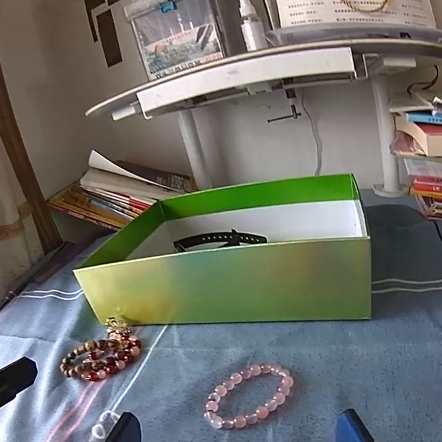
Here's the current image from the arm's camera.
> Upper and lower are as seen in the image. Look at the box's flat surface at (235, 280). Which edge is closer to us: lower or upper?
the upper edge
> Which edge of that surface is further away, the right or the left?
the left edge
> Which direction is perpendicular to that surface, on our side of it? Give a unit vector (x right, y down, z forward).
x=-0.28, y=0.39, z=-0.88
